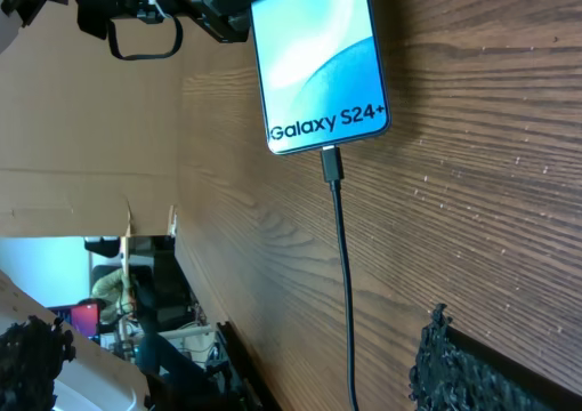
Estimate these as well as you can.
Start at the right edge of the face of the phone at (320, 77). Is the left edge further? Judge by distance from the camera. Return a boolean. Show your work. Normal (right, down, forward): x=-0.29, y=0.00, z=-0.96
Result: true
